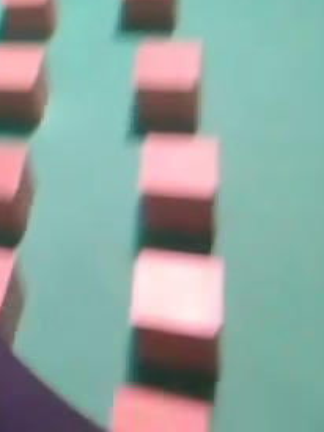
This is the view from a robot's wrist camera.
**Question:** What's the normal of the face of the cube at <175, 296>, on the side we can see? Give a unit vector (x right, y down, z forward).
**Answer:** [-0.01, -0.63, -0.78]

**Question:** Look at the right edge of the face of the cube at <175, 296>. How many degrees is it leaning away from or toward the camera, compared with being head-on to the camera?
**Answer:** 0°

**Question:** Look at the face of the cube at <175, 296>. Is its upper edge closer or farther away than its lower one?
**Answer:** Farther away

